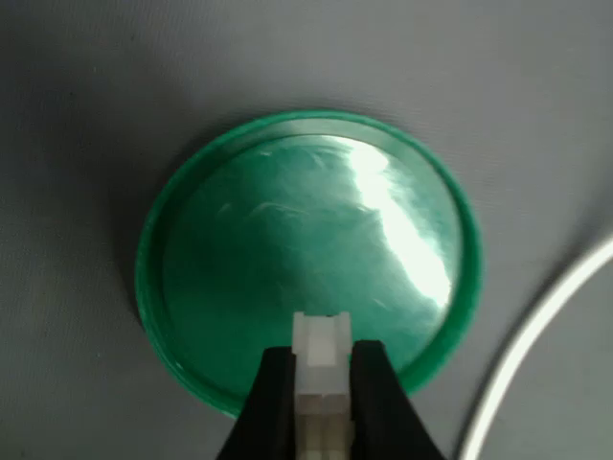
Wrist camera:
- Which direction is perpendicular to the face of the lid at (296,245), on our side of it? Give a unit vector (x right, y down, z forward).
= x=0.05, y=0.34, z=-0.94
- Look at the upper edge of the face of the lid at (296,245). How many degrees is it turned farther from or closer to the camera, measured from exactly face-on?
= closer to the camera by 21°
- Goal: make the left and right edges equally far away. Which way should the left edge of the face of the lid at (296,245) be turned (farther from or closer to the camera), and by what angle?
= turn it farther from the camera by 2°
